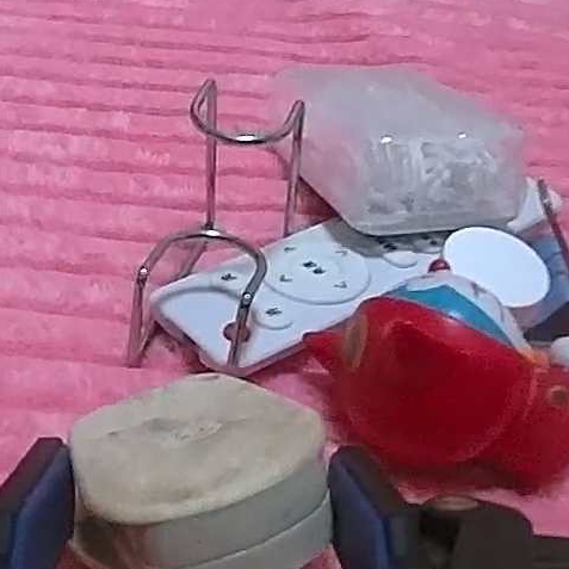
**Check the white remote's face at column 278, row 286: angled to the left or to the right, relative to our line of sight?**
Right.

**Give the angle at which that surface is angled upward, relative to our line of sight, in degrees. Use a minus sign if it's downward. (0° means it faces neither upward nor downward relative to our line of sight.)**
50

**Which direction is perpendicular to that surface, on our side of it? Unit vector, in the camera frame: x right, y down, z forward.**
x=0.13, y=-0.76, z=-0.64

